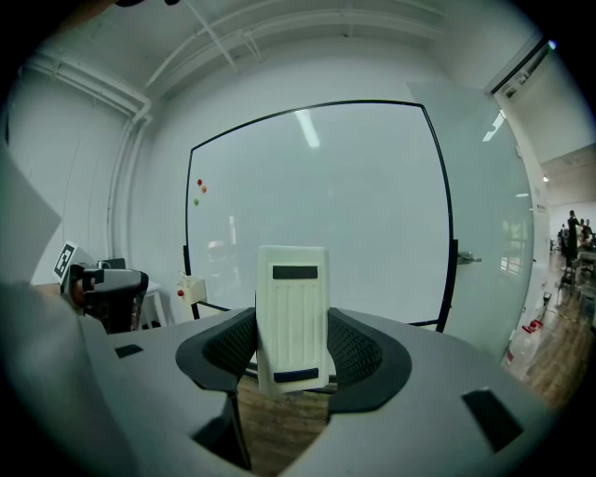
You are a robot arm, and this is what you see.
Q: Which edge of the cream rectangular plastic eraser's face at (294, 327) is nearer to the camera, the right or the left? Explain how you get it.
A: Normal (right, down, forward): [0.16, -0.12, -0.98]
Result: Left.
